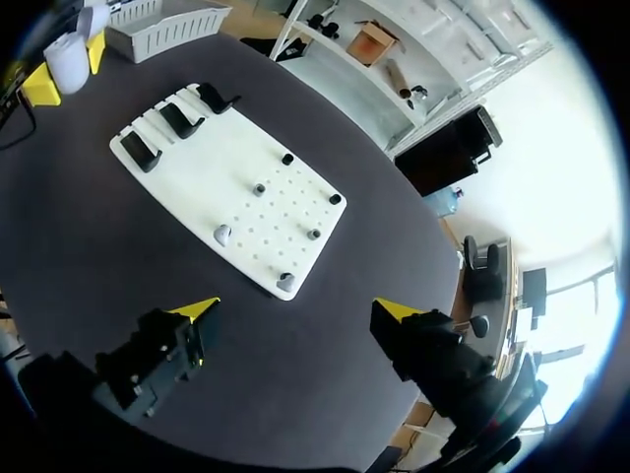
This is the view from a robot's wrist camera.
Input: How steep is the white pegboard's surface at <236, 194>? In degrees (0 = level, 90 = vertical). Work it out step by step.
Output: Normal (right, down, forward): x=0.48, y=-0.22, z=-0.85
Up: x=0.49, y=-0.22, z=-0.84
Result: 1 degree
